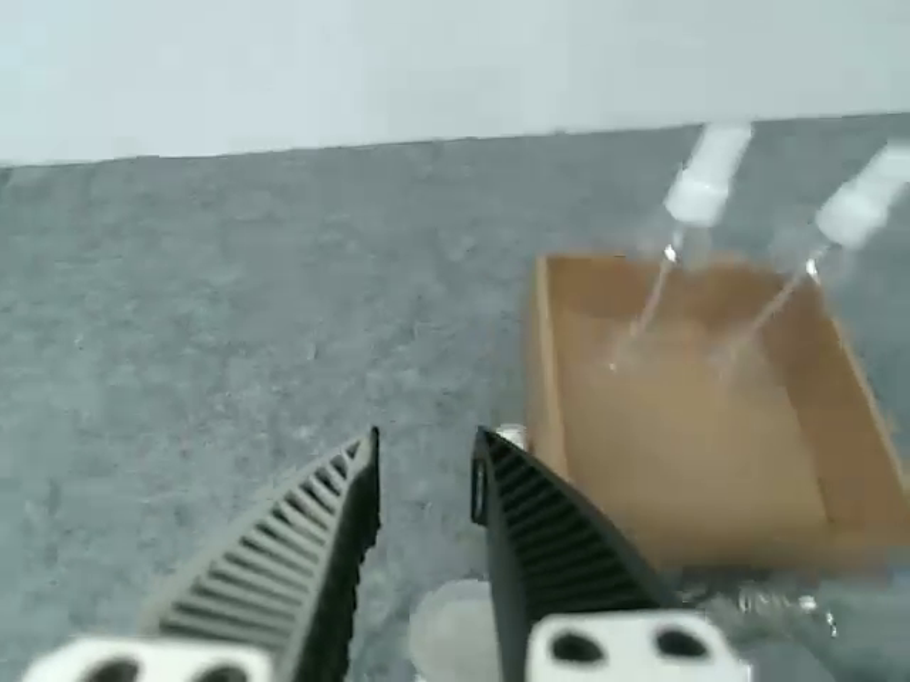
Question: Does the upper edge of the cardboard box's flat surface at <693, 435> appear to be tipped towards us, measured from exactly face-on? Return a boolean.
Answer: false

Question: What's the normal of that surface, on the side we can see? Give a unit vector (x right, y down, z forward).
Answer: [0.05, -0.60, -0.80]

